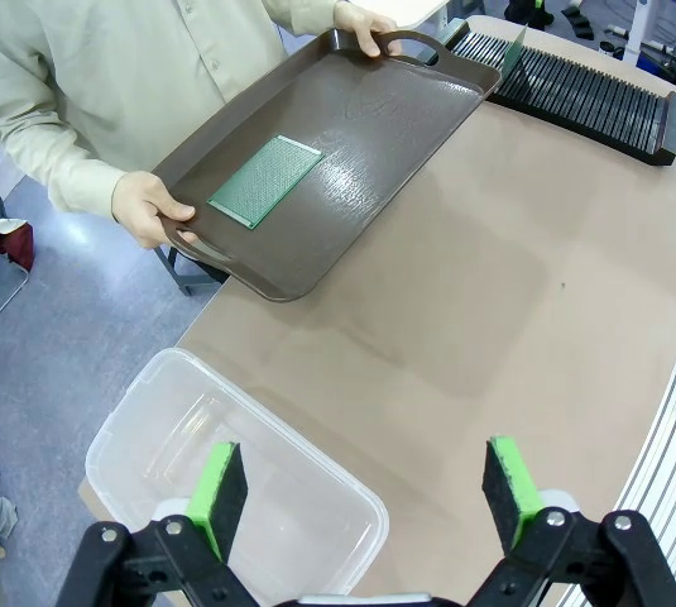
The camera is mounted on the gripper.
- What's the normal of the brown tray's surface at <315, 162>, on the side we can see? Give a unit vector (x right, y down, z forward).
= [-0.23, -0.42, -0.88]
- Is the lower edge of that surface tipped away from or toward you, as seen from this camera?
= Toward
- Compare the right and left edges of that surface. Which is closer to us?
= Right
